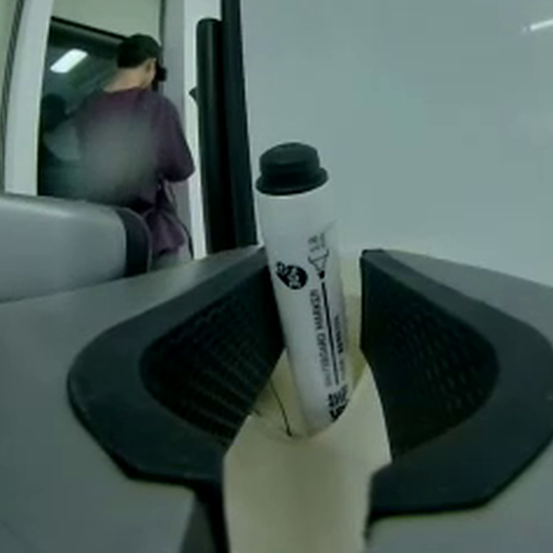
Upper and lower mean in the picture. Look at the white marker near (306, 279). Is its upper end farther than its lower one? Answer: No.
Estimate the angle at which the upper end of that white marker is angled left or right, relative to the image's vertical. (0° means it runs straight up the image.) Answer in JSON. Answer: {"direction": "left", "degrees": 9}
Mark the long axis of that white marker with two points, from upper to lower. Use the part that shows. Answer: (286, 144) and (332, 428)
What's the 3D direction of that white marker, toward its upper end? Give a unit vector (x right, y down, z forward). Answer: [-0.15, -0.79, -0.60]
